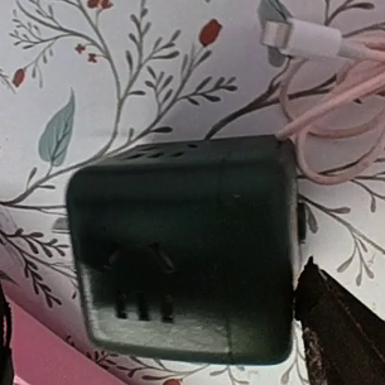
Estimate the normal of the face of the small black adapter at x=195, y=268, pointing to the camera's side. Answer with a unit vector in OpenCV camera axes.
x=-0.26, y=0.25, z=-0.93

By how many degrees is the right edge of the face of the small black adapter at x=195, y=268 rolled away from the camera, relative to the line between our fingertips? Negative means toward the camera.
-21

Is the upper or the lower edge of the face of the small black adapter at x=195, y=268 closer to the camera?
upper

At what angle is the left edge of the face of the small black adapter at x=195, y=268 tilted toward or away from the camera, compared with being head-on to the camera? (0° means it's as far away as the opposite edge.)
16 degrees away

